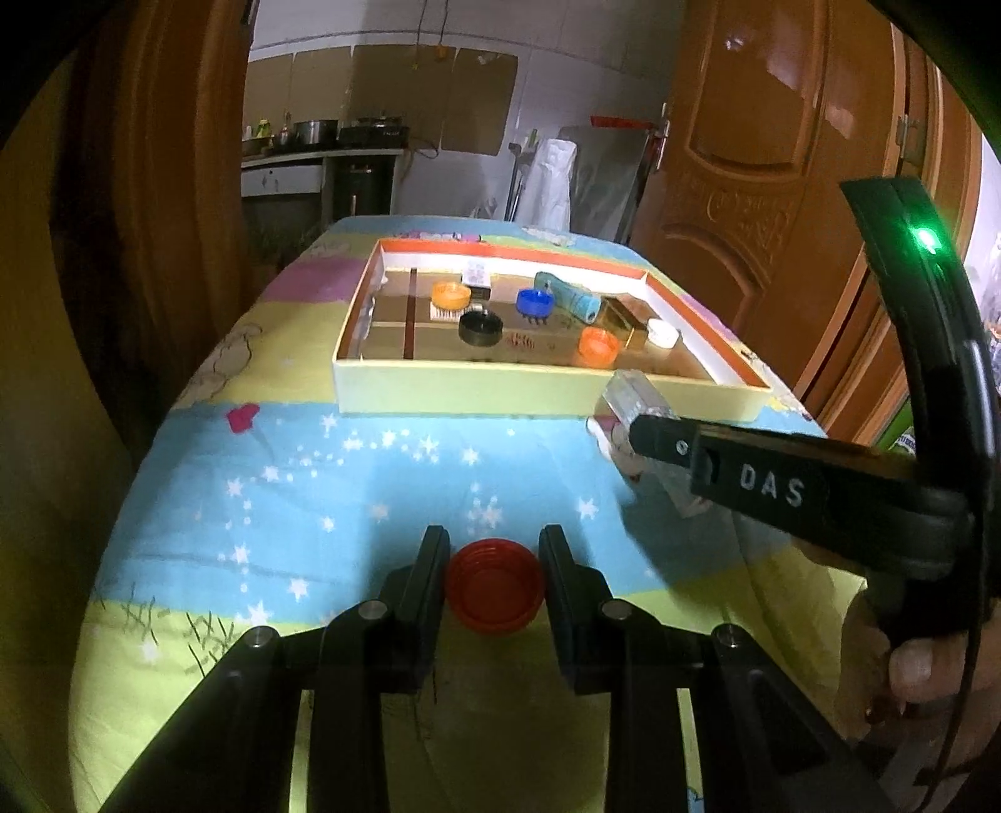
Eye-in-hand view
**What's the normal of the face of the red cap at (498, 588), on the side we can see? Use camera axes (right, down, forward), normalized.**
(0.04, -0.55, -0.83)

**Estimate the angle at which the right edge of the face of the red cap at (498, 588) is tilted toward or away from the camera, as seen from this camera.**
2° away from the camera

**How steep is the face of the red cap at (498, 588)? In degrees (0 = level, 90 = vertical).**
19°

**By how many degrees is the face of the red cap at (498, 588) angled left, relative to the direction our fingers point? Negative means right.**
-2

